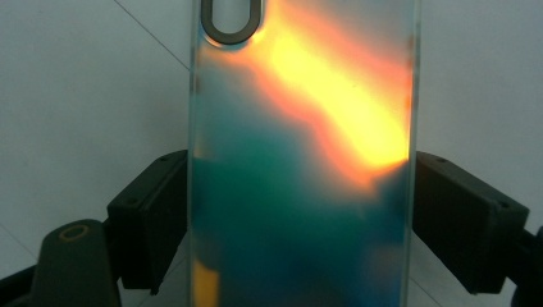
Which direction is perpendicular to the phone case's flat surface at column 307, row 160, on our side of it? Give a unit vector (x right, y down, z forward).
(-0.02, 0.02, -1.00)
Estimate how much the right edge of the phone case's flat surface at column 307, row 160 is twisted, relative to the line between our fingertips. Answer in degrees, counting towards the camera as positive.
1
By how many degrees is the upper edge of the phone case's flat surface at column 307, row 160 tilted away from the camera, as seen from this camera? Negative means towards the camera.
-3
